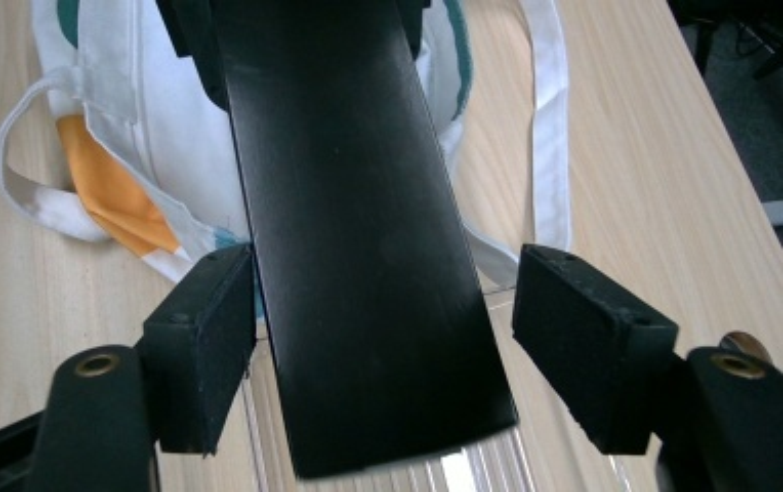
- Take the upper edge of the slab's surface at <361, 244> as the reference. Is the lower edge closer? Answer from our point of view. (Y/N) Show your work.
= Normal (right, down, forward): (0.15, -0.24, -0.96)
Result: Y
